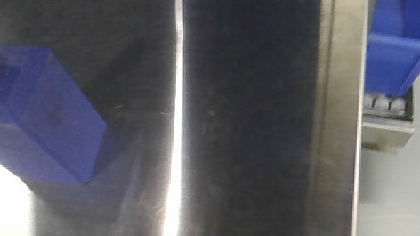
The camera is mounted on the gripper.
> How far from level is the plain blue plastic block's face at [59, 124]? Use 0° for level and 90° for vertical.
84 degrees
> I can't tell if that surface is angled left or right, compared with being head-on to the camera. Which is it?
Right
